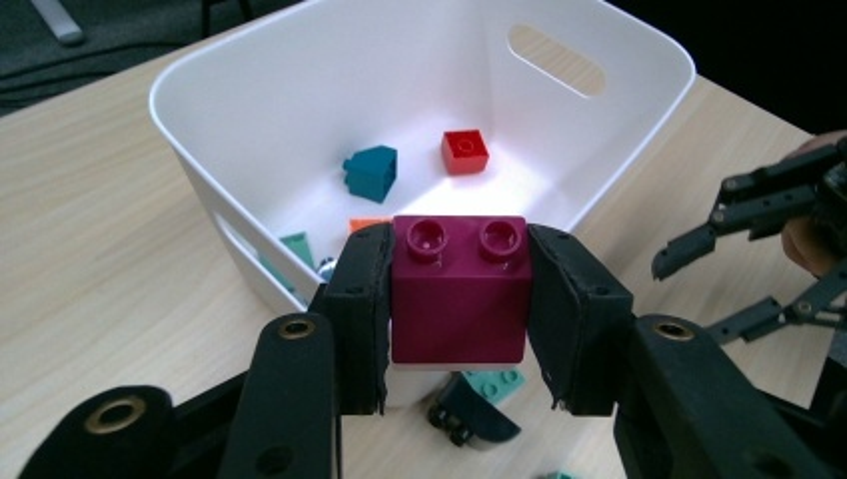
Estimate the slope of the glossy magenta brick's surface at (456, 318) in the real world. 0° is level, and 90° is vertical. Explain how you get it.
Normal (right, down, forward): x=0.00, y=0.37, z=-0.93
Up: x=0.12, y=-0.54, z=-0.83
Result: 55 degrees
